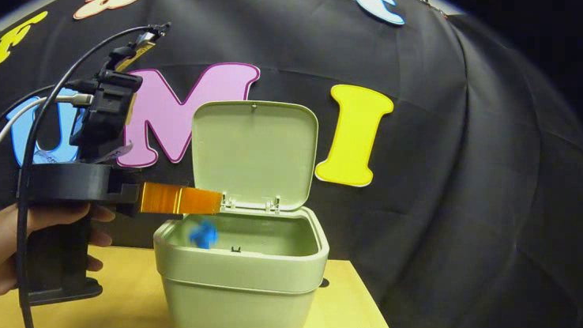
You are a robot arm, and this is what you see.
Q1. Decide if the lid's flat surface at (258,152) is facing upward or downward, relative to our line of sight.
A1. Downward.

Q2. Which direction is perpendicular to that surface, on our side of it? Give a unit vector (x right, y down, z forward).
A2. [-0.01, 0.20, -0.98]

